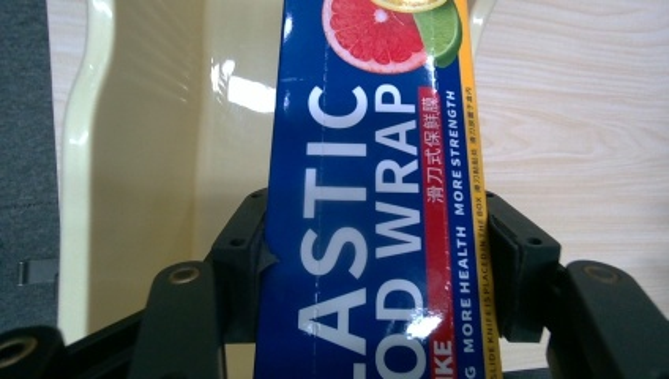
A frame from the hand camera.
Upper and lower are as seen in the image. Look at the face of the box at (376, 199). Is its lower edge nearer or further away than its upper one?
nearer
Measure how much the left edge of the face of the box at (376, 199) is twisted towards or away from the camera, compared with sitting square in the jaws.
1 degree towards the camera
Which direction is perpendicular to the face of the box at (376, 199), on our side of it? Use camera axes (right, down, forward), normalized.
[0.02, -0.27, -0.96]
